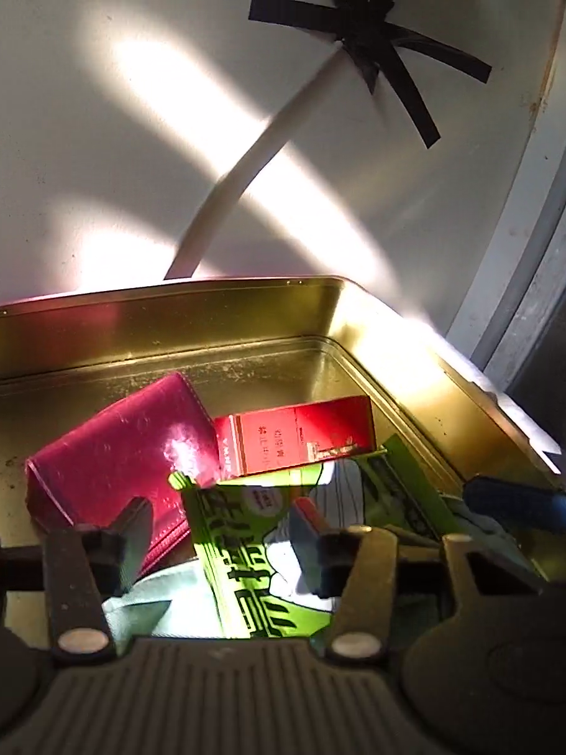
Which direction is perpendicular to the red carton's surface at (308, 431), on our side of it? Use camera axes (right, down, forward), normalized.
(0.38, -0.55, -0.74)

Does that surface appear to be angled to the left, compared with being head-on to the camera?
No

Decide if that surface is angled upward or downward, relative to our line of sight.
Upward

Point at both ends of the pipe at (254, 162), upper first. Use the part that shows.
(348, 52) and (165, 279)

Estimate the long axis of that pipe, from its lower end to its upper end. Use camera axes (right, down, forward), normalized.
(0.64, -0.73, -0.24)

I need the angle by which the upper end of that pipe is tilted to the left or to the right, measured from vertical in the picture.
To the right by 39°

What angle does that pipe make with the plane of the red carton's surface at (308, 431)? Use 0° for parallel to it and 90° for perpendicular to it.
55°

